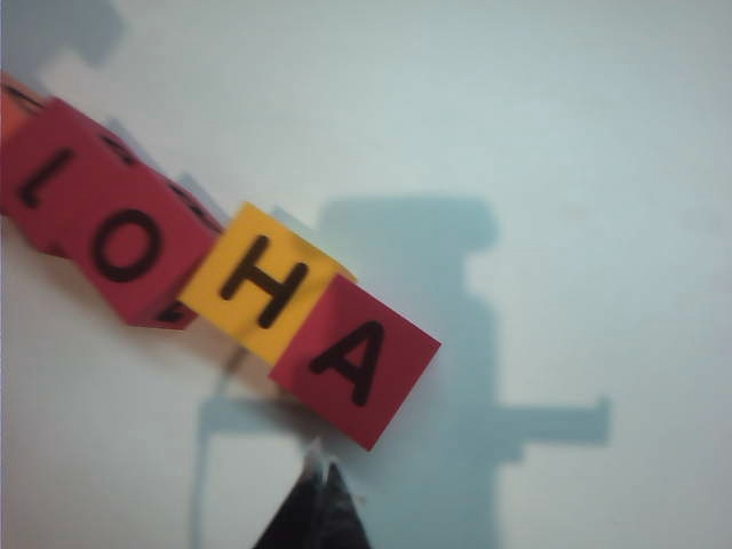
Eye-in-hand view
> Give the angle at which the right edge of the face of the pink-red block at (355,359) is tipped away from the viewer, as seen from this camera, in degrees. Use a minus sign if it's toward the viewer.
-7
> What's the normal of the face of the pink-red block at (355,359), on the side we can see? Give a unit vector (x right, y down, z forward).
(-0.10, -0.12, -0.99)
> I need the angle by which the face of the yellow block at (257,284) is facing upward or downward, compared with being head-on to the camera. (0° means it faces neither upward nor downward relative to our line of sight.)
7 degrees up
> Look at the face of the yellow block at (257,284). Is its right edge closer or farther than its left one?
Closer
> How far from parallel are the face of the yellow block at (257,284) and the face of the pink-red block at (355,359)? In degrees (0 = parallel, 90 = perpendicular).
1 degree
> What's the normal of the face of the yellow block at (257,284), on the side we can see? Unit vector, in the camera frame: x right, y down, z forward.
(-0.10, -0.13, -0.99)
